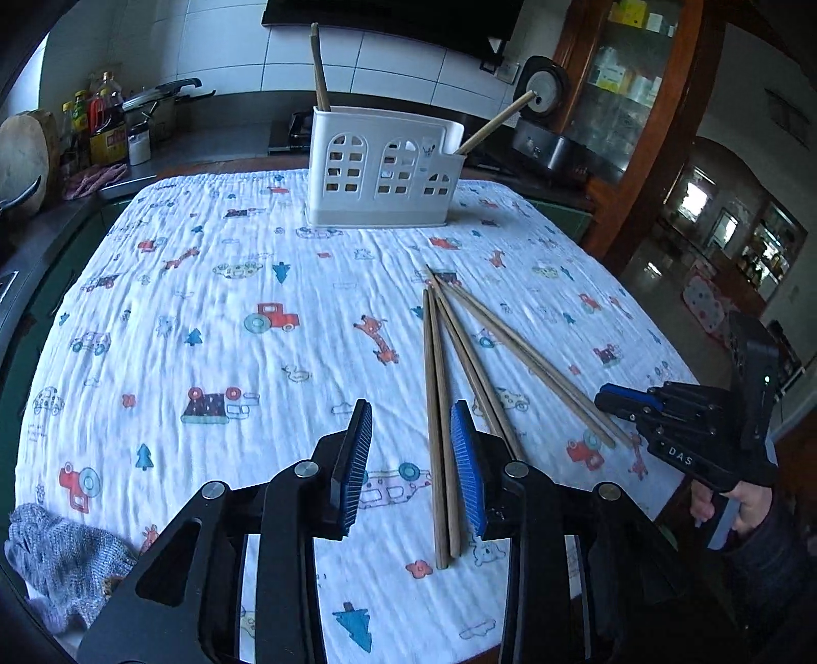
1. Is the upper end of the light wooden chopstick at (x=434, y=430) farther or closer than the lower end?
Farther.
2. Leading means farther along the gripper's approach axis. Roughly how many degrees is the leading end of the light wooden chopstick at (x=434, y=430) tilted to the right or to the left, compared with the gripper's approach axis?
To the left by 1°.
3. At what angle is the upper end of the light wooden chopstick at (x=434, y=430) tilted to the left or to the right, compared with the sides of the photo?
To the left by 3°.
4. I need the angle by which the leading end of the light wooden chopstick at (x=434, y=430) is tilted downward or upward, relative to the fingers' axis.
Upward by 31°.
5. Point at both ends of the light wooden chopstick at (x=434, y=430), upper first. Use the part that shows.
(x=424, y=289) and (x=442, y=569)
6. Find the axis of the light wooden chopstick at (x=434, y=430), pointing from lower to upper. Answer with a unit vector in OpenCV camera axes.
[-0.01, -0.72, 0.69]
